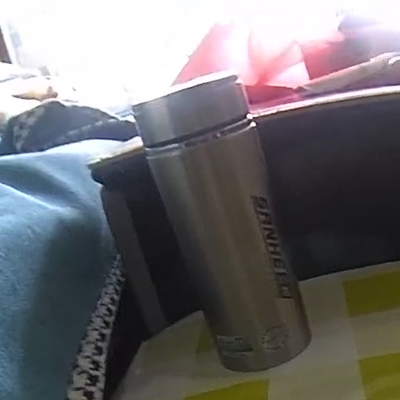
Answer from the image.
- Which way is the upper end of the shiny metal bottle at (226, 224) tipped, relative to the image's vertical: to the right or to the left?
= Left.
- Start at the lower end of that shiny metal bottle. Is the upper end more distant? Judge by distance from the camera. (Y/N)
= N
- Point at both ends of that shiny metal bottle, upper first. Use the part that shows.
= (183, 83) and (271, 367)
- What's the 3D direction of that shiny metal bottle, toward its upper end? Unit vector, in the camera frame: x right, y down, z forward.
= (-0.30, -0.93, -0.19)
